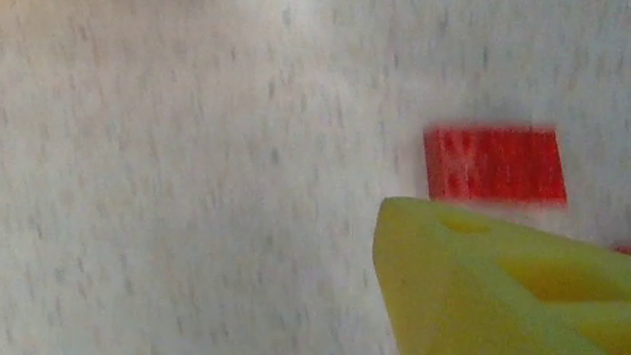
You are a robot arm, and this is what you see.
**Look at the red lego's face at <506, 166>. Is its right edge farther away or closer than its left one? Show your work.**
Normal (right, down, forward): x=0.14, y=-0.05, z=-0.99
Result: farther away

